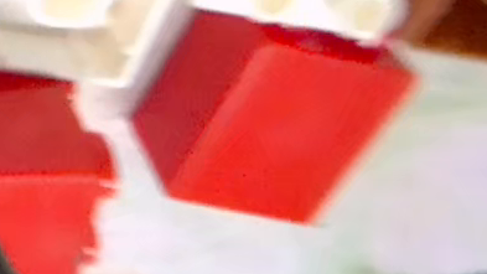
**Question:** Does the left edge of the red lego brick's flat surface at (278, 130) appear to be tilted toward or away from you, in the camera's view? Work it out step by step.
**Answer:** Normal (right, down, forward): x=0.44, y=0.72, z=-0.53
Result: Toward me

